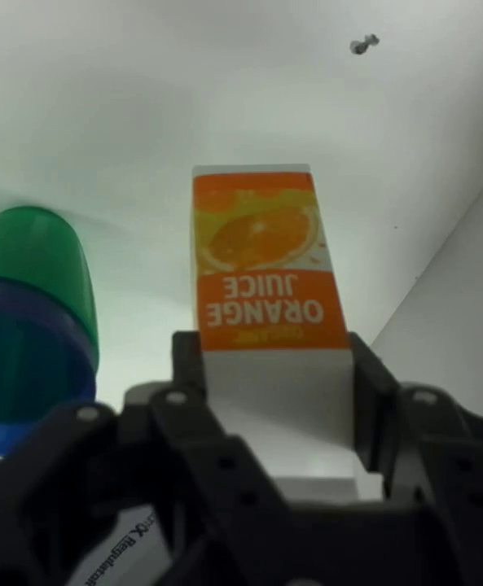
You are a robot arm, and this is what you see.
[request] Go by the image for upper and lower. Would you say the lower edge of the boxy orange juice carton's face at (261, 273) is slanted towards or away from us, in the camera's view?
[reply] towards us
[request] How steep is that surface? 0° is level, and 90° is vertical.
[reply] 68 degrees
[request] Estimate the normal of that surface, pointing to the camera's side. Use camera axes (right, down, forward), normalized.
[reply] x=0.06, y=-0.57, z=-0.82
